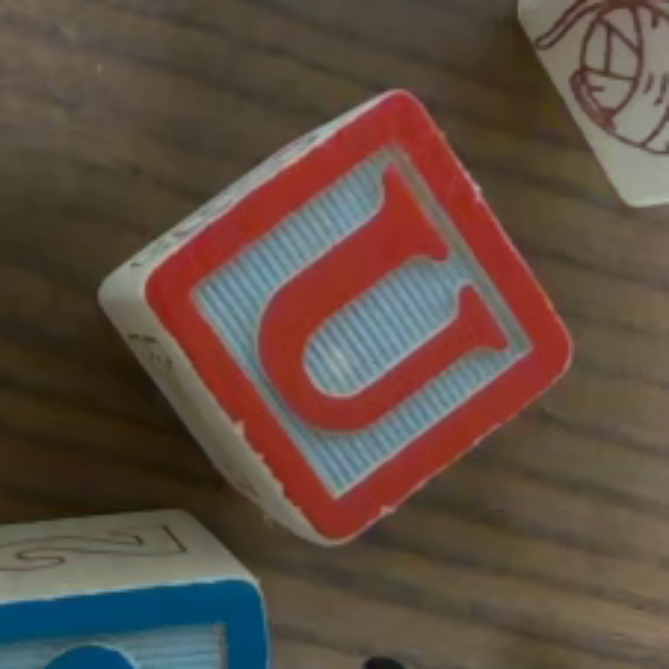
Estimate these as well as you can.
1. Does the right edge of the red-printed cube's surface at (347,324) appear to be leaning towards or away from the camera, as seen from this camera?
away
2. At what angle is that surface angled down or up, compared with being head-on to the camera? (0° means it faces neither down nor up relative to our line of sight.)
down by 1°
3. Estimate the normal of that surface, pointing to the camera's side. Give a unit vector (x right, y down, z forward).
x=0.35, y=0.02, z=-0.94
